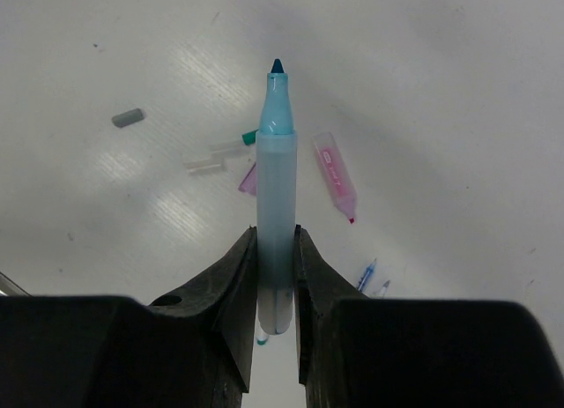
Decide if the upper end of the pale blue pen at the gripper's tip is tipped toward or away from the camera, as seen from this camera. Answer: Toward the camera
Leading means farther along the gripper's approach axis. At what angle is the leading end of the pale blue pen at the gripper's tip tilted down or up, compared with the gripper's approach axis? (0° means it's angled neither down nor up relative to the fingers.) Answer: Up by 55°
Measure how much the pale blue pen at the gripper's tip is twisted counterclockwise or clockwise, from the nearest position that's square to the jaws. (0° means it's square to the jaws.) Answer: Clockwise by 1°
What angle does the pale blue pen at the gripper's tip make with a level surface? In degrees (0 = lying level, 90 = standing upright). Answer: 13°
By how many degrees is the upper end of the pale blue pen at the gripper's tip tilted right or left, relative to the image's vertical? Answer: 0°
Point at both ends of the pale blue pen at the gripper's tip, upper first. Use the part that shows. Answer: <276, 59> and <276, 334>
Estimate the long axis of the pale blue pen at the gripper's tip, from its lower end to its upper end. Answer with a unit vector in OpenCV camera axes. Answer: (0.01, -0.96, -0.29)
